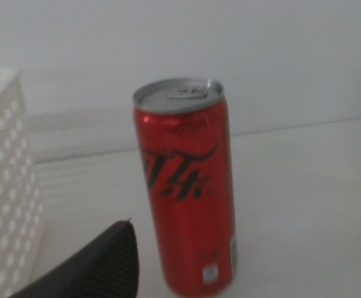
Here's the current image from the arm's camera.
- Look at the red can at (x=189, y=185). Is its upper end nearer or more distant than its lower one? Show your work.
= Ends: upper (x=174, y=78); lower (x=205, y=297)
Axis, lower to upper (right, down, forward): (-0.12, -0.85, -0.51)
Result: Nearer.
